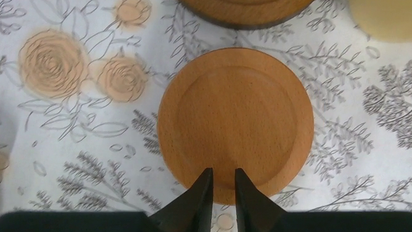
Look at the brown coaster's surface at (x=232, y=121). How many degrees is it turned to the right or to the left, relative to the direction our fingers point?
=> 2 degrees right
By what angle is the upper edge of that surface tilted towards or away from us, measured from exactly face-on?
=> 1 degree towards
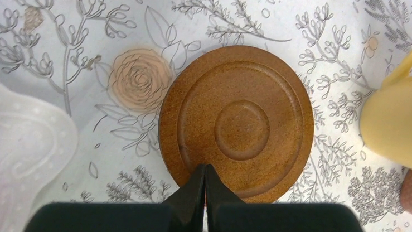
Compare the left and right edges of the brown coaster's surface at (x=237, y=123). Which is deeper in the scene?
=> right
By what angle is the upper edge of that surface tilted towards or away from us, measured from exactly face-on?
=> 3 degrees towards
